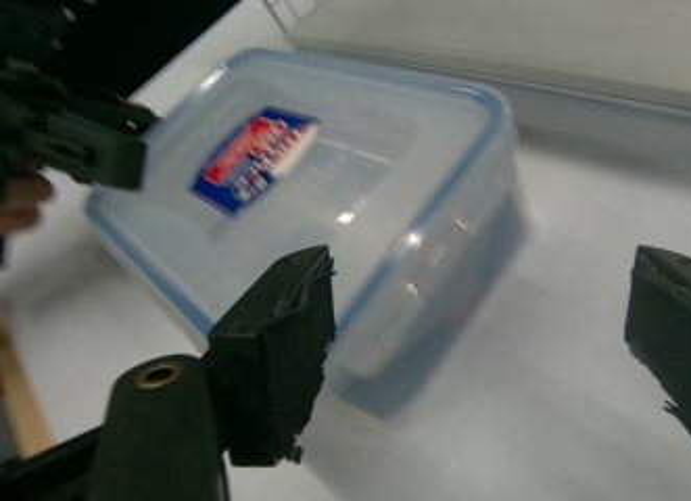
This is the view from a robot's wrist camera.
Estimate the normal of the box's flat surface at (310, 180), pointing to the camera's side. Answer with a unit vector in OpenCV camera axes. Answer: (-0.48, -0.51, -0.71)
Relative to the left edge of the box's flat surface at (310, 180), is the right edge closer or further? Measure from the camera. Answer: Closer.
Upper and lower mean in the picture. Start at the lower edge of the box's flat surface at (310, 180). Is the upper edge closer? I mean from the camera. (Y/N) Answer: N
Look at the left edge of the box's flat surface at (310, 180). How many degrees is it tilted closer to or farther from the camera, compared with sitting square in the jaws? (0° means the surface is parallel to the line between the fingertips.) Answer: 19 deg farther.
